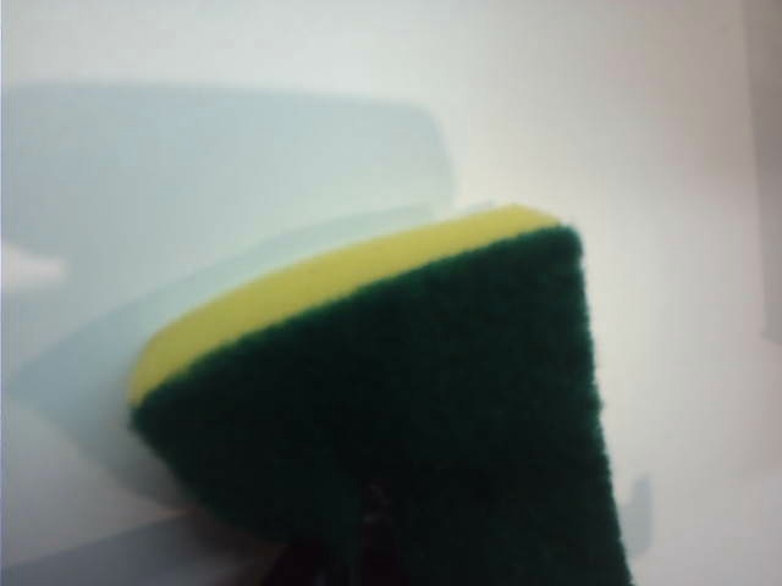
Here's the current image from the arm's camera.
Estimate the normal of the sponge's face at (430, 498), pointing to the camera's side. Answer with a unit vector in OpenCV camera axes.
x=0.40, y=0.10, z=-0.91
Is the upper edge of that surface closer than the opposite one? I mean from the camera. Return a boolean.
True
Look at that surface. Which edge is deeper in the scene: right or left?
The right edge
